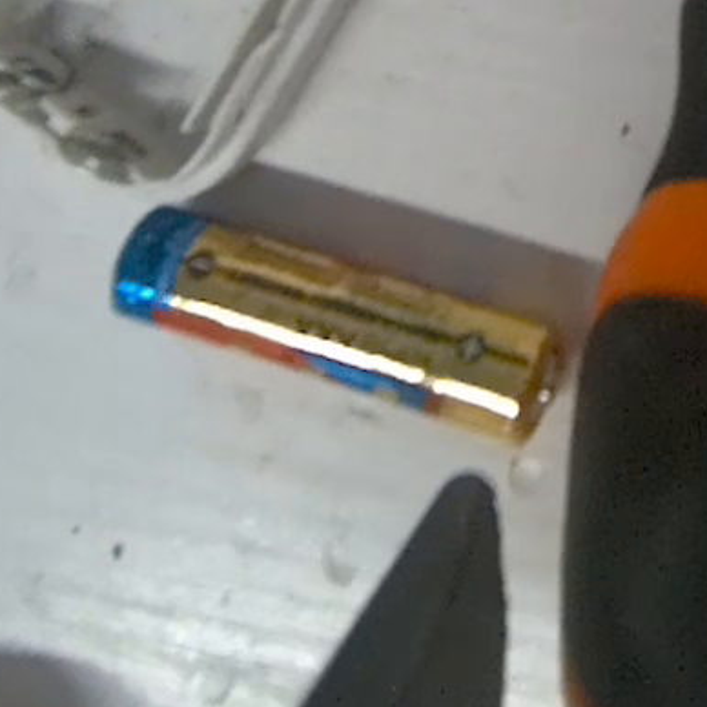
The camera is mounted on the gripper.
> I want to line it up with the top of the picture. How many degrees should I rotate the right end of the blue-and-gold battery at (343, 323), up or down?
turn it 18° up
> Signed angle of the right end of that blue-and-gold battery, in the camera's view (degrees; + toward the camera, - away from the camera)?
18
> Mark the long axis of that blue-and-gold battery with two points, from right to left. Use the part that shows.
(551, 392) and (121, 250)
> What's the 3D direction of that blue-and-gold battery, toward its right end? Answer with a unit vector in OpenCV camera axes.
x=0.90, y=0.32, z=-0.29
